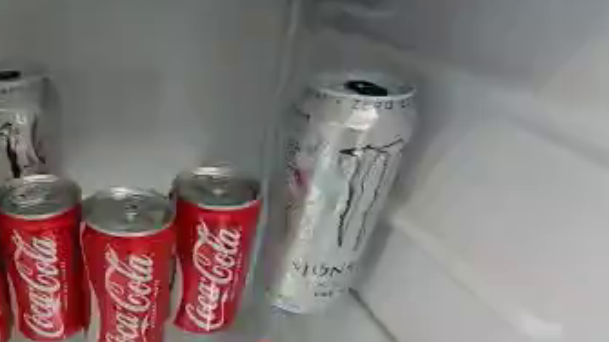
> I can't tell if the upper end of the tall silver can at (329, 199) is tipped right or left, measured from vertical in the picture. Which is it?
Right.
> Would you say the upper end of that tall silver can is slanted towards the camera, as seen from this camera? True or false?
True.
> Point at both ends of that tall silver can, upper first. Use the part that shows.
(369, 71) and (293, 312)
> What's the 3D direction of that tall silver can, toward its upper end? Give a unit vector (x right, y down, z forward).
x=0.19, y=-0.91, z=-0.36
